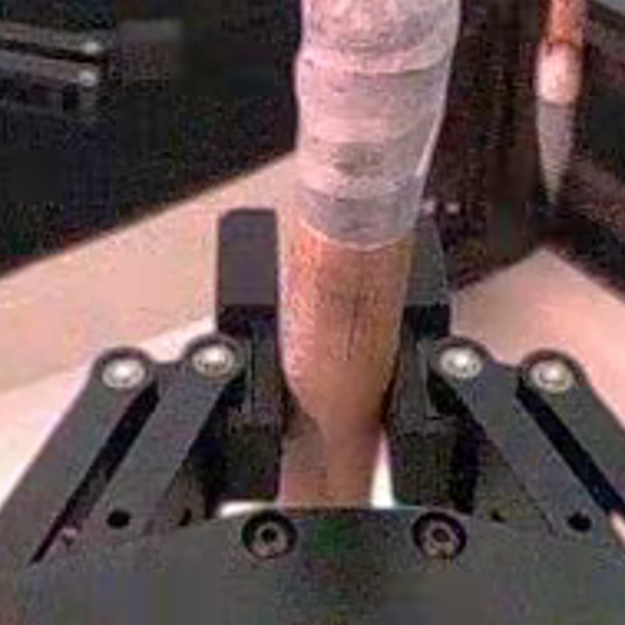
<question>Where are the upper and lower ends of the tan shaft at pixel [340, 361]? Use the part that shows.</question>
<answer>[357, 222] and [322, 510]</answer>
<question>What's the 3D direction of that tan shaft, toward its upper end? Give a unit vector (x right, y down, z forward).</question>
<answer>x=0.08, y=-0.66, z=-0.75</answer>
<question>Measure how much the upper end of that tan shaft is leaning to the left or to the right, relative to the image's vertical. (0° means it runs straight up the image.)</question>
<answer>Right by 7°</answer>
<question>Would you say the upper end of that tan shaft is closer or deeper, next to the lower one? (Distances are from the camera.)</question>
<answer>Closer</answer>
